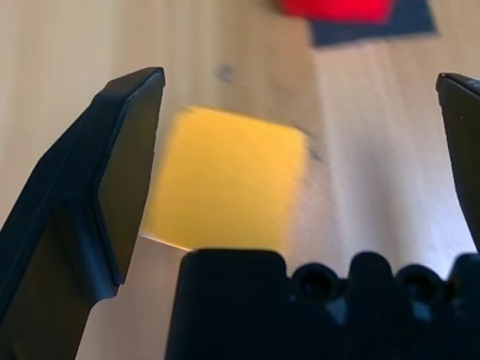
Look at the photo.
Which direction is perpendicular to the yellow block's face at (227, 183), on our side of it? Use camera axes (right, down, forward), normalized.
x=-0.16, y=-0.20, z=-0.97
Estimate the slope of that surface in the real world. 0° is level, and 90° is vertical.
1 deg.
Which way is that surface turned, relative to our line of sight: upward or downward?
Up.
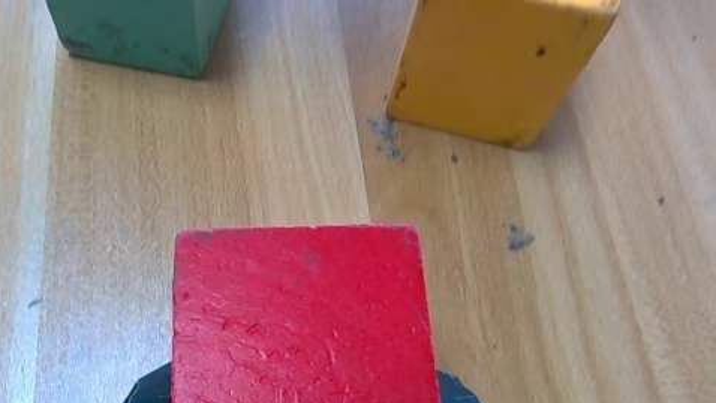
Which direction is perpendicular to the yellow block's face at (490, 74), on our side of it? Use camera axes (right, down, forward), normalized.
x=-0.20, y=0.79, z=-0.58
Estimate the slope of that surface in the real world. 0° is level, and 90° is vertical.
89 deg.
